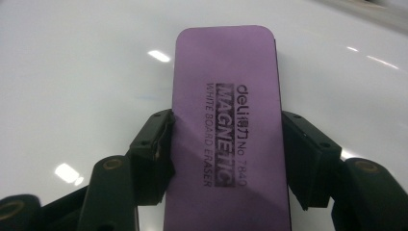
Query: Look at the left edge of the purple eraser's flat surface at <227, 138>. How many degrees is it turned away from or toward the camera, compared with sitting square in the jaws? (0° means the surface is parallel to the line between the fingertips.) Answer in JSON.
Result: {"direction": "away", "degrees": 6}
